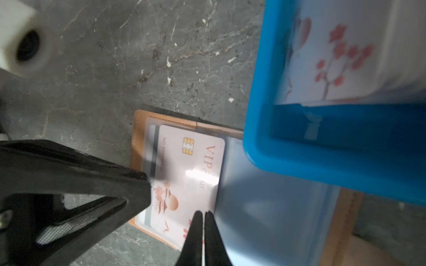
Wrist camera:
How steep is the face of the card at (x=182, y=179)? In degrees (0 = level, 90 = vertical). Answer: 1°
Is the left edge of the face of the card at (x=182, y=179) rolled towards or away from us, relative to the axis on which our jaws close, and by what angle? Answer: away from us by 22°
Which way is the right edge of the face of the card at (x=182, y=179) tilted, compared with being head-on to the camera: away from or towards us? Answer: towards us
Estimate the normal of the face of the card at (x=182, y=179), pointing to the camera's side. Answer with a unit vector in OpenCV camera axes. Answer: x=-0.33, y=0.05, z=-0.94
